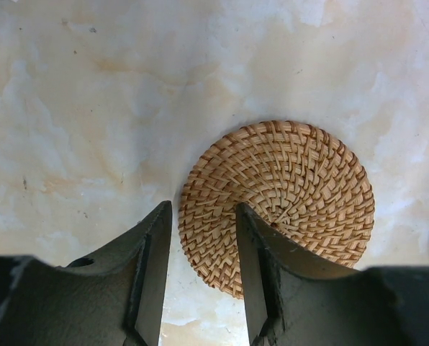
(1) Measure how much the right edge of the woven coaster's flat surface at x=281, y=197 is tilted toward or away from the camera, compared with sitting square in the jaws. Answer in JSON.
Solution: {"direction": "toward", "degrees": 1}
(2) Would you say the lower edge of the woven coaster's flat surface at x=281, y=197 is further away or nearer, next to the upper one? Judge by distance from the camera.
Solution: Further away
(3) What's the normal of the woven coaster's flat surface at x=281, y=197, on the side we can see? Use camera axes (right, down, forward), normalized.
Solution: x=0.00, y=0.22, z=-0.98
